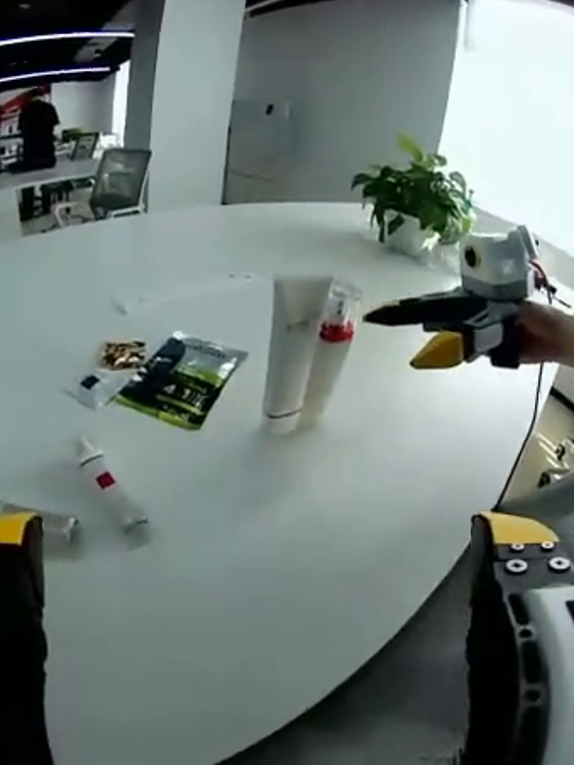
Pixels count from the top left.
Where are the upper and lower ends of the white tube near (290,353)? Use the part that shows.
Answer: (304,272) and (276,434)
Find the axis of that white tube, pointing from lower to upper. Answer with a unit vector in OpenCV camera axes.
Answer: x=0.14, y=-0.77, z=-0.62
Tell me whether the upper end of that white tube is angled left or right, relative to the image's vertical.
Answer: right
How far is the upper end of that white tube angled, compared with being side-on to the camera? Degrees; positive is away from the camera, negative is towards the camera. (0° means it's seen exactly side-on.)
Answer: -36
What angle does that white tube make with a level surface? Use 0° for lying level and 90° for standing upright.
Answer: 88 degrees
